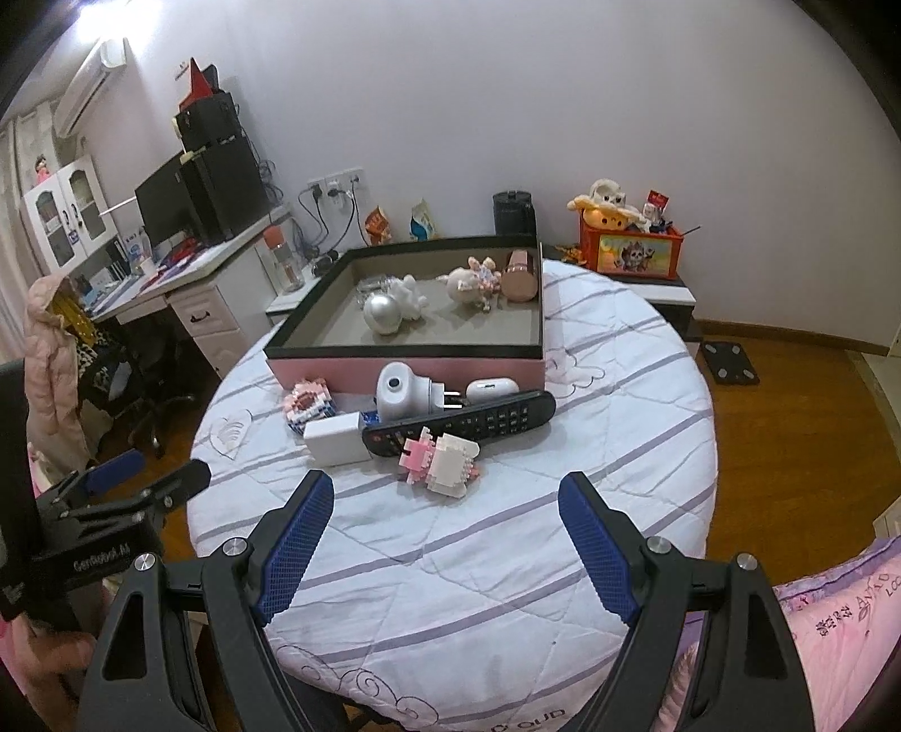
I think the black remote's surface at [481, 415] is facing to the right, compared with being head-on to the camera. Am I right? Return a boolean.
true
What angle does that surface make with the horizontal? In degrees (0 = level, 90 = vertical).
89°
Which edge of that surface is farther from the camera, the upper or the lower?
lower
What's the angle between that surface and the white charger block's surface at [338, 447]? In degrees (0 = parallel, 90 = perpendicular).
15°
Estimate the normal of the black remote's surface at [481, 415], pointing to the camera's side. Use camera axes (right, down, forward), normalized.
(0.14, 0.66, -0.74)
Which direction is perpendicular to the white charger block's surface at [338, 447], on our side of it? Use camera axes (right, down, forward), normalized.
(0.11, 0.45, -0.89)
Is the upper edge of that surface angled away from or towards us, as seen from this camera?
towards
